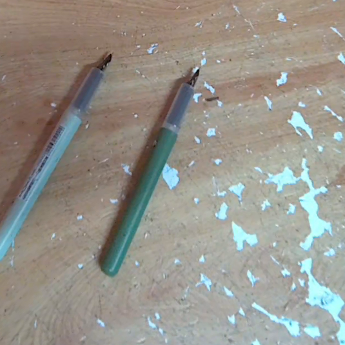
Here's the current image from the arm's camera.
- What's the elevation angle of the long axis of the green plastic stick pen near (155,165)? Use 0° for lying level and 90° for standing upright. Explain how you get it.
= Ends: lower (108,275); upper (196,68)
Axis, upper to lower (right, down, forward): [-0.41, 0.89, -0.19]
Up: [0.23, -0.11, -0.97]
Result: 1 degree
